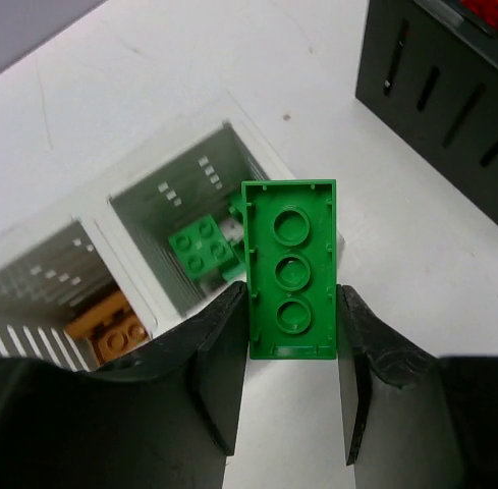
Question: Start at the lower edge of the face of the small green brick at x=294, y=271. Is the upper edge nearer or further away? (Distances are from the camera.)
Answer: nearer

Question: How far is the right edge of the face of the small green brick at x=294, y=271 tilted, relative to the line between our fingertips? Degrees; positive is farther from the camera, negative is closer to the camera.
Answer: 0

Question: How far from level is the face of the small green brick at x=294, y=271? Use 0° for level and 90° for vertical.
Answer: 19°

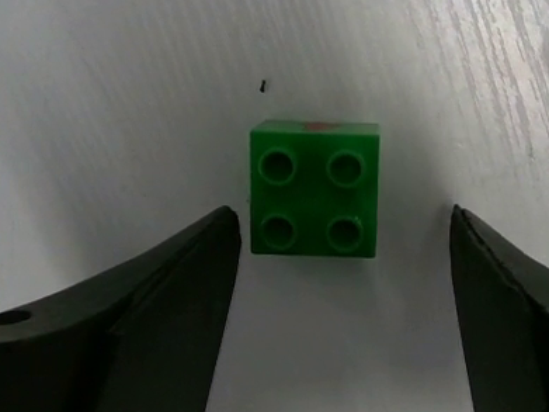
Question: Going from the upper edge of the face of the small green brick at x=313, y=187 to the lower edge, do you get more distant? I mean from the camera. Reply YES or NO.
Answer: YES

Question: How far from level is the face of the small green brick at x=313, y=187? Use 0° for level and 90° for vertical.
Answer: 1°

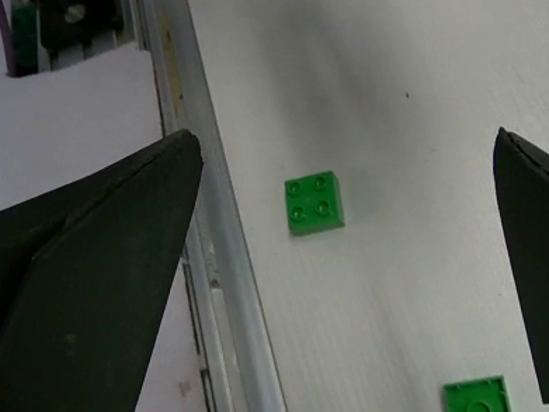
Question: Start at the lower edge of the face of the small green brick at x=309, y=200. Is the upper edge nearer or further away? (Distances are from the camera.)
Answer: further away

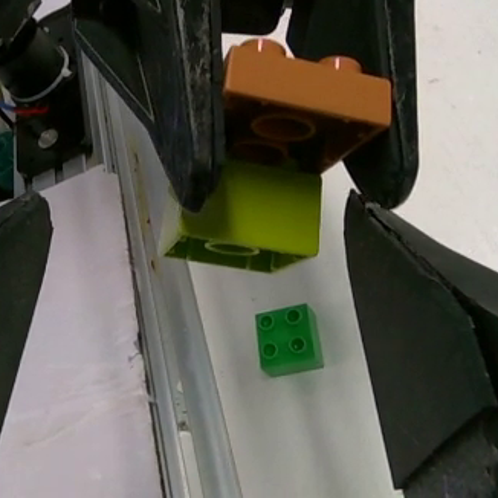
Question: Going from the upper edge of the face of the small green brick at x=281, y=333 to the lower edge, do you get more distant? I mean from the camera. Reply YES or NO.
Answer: NO

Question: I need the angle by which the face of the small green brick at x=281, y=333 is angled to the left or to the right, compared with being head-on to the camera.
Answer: 19° left

